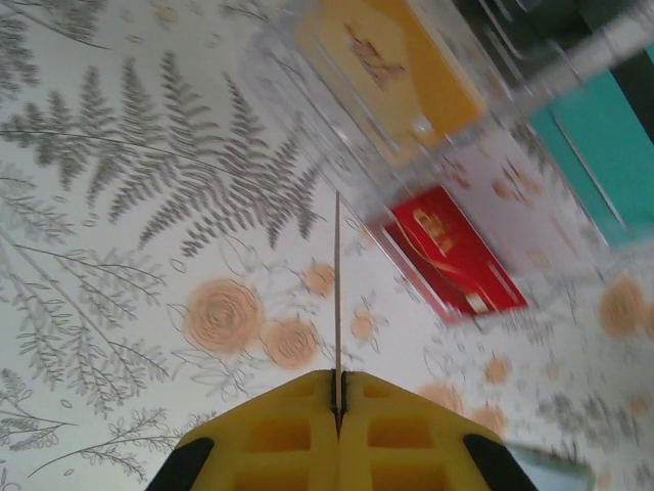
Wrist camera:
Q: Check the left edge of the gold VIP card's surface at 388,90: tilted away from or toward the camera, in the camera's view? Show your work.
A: Normal (right, down, forward): [-0.32, 0.71, -0.62]
Result: away
